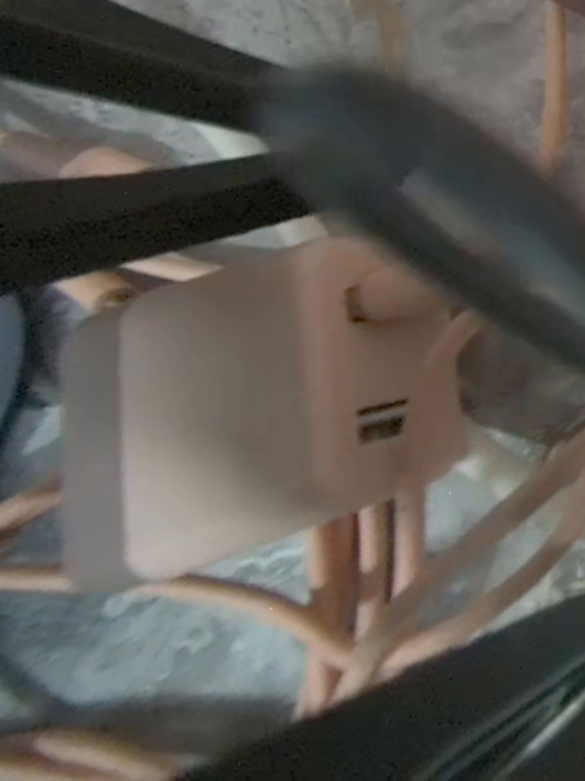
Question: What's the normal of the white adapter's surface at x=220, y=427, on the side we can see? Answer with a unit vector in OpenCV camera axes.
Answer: (-0.72, 0.06, -0.69)

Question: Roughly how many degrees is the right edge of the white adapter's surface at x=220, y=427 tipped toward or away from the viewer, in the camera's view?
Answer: Toward the viewer by 49°.

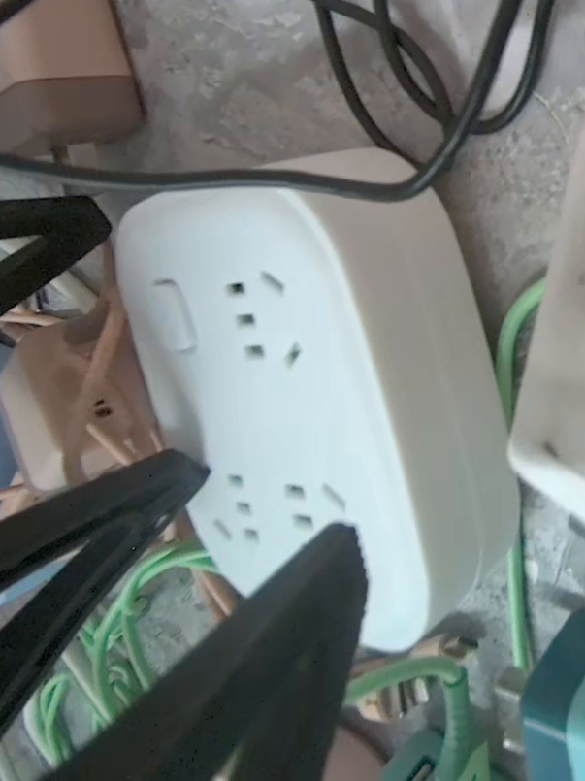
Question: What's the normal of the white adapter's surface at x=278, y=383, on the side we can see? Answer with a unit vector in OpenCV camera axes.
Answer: (-0.79, 0.39, -0.47)

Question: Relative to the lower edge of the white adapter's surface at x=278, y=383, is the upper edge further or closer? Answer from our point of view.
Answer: Closer.

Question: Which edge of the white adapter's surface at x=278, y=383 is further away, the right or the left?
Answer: The left edge.

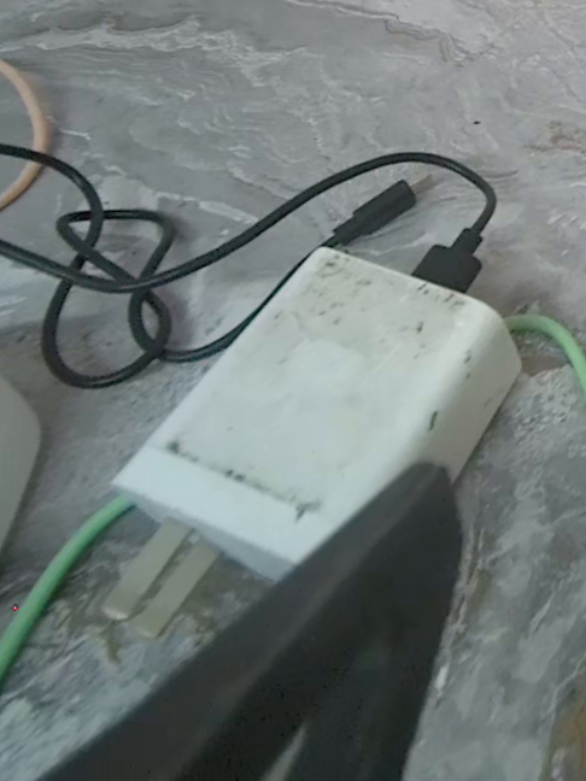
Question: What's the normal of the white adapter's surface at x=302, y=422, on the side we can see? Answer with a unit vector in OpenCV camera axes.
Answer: (-0.39, -0.49, -0.78)

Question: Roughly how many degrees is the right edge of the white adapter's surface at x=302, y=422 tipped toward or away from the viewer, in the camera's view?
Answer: Toward the viewer by 26°.

